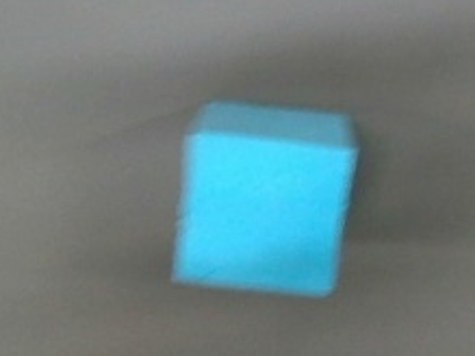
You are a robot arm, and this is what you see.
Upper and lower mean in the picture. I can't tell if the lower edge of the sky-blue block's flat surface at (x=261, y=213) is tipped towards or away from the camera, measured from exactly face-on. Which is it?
Away from the camera
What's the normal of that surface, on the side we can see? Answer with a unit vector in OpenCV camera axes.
(-0.10, 0.31, -0.95)
